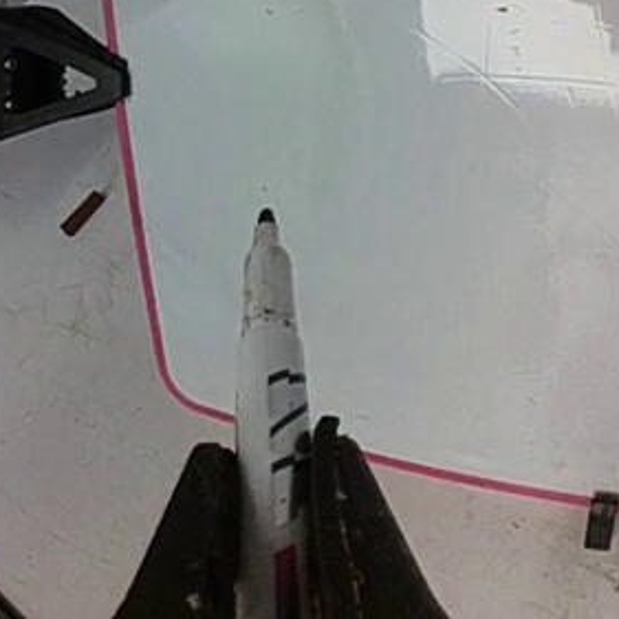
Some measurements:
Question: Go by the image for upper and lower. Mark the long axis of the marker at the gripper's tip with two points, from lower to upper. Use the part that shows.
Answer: (267, 618) and (274, 210)

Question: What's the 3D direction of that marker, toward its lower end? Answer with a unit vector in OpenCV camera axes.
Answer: [0.03, 0.69, -0.72]

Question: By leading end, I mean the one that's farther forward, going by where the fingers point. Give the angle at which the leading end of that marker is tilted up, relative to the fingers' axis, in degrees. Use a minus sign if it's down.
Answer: 1

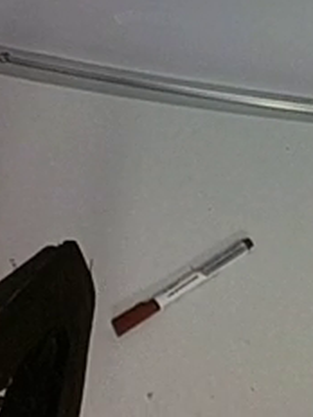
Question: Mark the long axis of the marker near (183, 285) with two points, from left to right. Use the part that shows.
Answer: (113, 329) and (251, 240)

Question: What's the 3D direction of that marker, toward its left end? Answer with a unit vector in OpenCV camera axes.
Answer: [-0.80, 0.46, -0.38]

